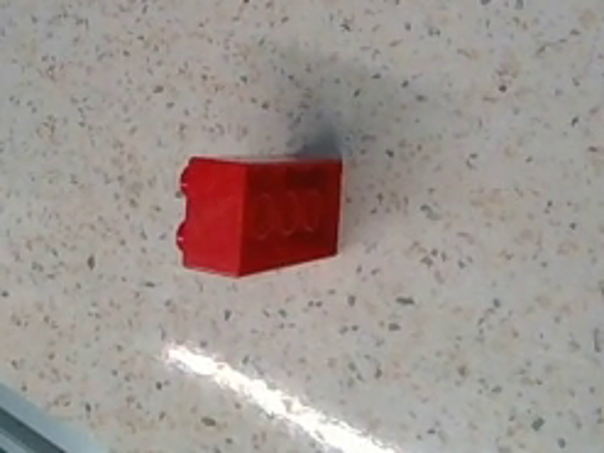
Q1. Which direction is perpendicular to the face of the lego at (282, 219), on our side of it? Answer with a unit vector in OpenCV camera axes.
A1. [0.87, 0.13, -0.48]

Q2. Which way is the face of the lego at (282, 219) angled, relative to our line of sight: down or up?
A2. down

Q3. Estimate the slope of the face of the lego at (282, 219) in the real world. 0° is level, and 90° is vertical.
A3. 87 degrees

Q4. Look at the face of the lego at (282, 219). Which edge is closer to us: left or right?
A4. left

